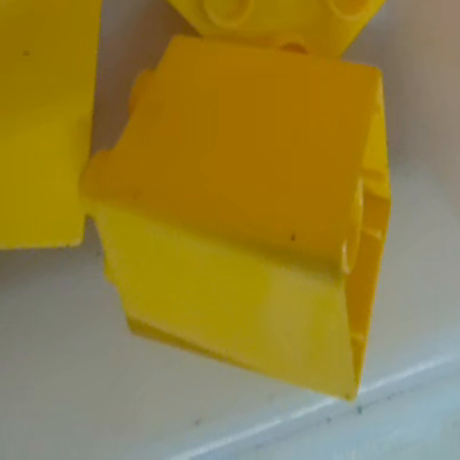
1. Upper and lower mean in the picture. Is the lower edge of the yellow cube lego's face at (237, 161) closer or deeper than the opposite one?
closer
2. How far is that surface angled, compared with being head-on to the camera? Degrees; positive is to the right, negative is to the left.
-11
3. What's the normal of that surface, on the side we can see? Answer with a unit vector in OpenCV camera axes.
(-0.16, -0.50, -0.85)
